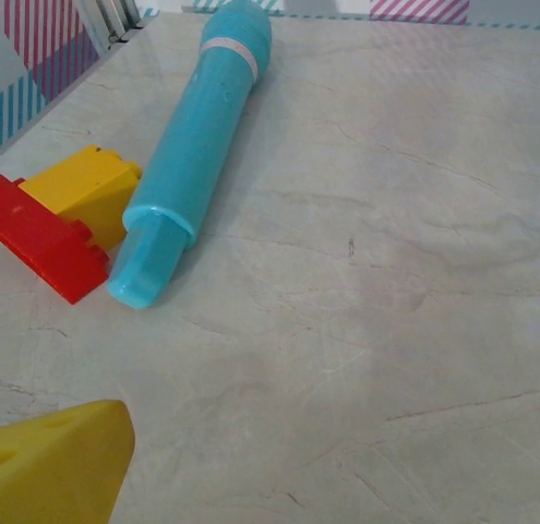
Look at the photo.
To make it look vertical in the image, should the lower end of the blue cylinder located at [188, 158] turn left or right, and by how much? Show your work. Ends: lower [127, 305]; upper [253, 2]
Result: Turn it right by 23 deg
